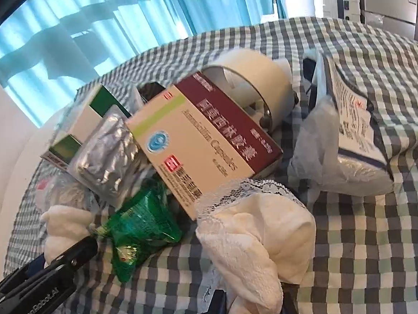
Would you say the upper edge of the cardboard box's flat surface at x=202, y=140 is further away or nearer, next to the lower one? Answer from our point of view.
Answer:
further away
